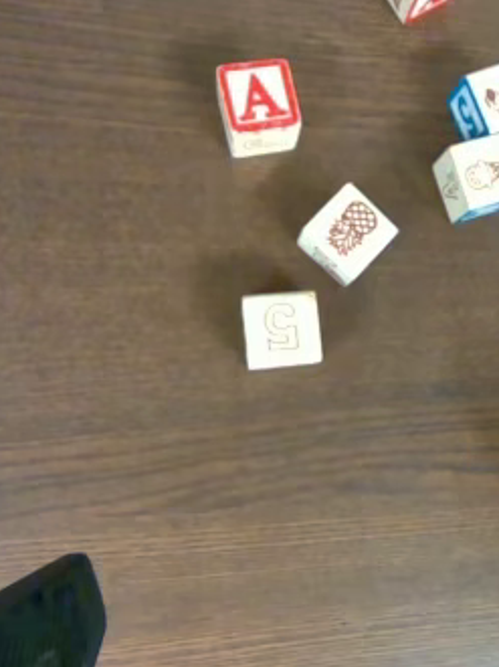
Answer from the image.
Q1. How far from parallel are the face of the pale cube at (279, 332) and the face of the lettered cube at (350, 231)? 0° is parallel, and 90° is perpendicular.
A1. 1 deg

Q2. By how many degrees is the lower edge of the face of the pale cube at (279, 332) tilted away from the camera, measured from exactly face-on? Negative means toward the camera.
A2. -4

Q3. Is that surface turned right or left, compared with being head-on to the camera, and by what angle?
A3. Right by 3 deg

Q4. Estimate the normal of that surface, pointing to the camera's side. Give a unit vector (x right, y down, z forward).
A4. [0.01, -0.07, -1.00]

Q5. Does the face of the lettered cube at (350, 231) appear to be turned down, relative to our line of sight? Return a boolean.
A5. False

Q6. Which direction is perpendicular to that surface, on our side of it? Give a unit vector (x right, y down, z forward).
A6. [0.00, -0.10, -1.00]

